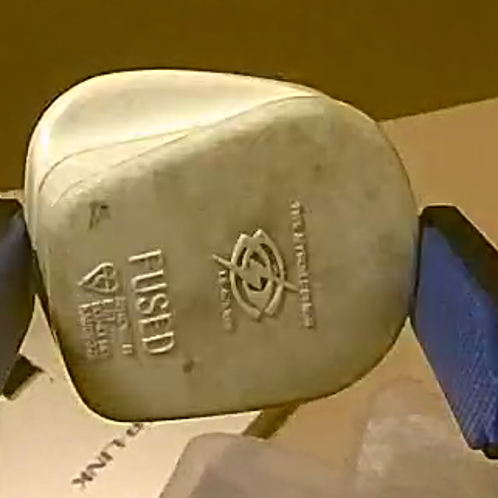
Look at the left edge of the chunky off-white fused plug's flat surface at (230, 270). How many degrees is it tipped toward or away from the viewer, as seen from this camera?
7° toward
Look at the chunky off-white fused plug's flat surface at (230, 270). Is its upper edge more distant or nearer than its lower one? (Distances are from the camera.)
nearer
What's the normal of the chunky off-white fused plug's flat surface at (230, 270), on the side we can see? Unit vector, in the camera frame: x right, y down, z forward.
[0.13, 0.33, -0.93]
